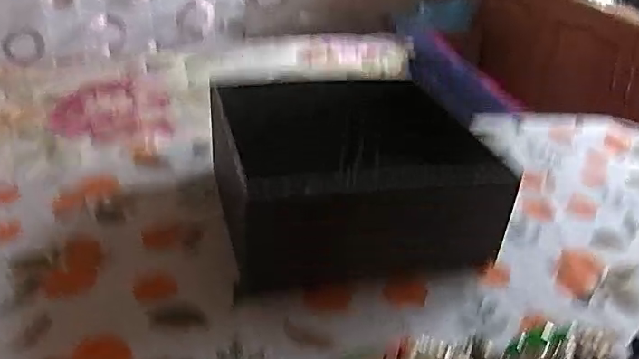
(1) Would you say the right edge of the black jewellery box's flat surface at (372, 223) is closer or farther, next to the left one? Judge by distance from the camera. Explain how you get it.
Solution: Normal (right, down, forward): x=0.26, y=0.51, z=-0.82
Result: Farther
